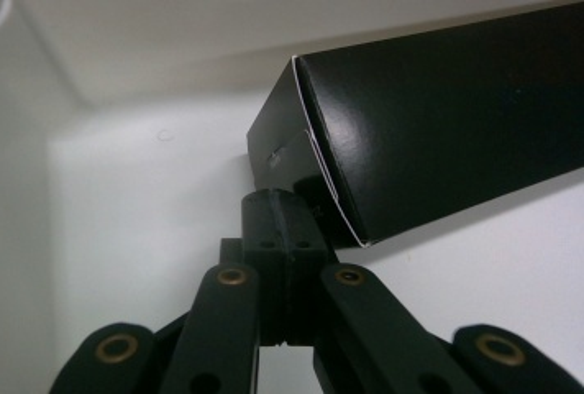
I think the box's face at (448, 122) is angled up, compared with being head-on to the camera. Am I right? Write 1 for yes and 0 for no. 1
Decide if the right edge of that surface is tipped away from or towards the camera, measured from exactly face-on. Away
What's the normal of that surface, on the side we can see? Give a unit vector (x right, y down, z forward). [0.30, -0.19, -0.93]
